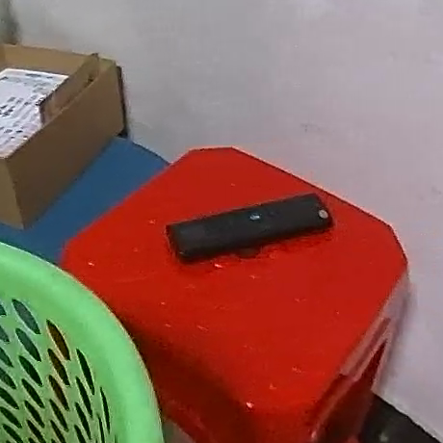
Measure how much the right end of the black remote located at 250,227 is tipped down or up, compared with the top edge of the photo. 13° up
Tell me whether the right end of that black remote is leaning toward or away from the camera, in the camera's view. away from the camera
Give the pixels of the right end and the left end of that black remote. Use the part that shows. 329,209 and 169,245
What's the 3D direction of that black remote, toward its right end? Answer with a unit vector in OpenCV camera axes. [0.92, -0.21, 0.33]
